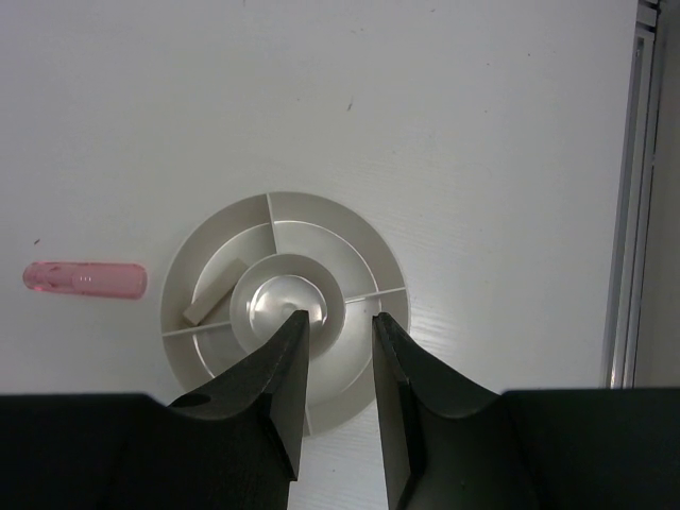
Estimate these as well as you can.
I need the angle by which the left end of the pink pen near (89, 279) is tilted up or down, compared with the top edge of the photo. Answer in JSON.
{"direction": "up", "degrees": 3}
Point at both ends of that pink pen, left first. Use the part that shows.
(22, 275) and (147, 283)
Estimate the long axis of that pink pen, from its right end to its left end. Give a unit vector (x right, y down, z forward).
[-0.99, -0.07, -0.10]
